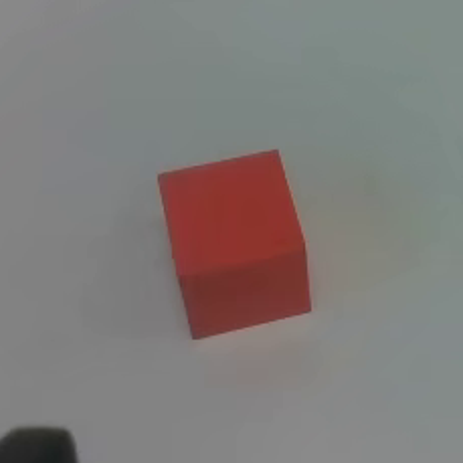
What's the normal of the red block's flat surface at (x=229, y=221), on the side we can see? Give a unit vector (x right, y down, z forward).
x=-0.10, y=-0.55, z=-0.83
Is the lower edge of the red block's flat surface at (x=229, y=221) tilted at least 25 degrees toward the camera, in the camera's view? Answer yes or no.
Yes
